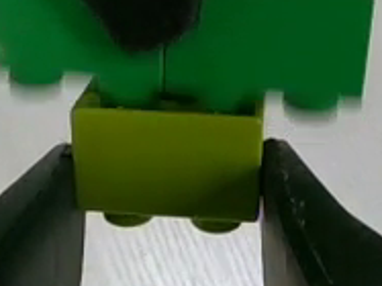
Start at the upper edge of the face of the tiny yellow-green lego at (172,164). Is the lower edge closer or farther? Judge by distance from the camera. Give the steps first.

Normal (right, down, forward): (-0.10, 0.55, -0.83)
Result: farther

